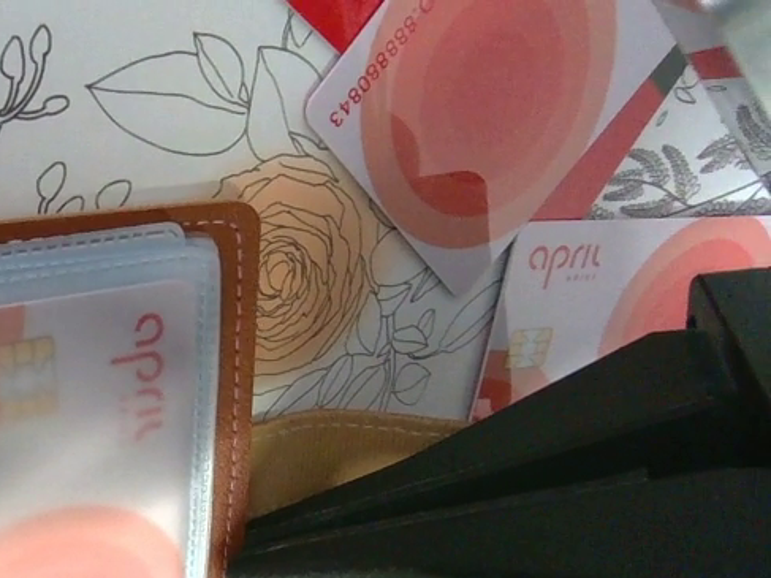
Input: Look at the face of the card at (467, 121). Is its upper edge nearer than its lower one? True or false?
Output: true
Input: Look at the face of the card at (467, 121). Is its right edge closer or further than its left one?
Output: further
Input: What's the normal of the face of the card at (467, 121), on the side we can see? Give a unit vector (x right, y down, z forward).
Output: [0.65, 0.27, -0.71]
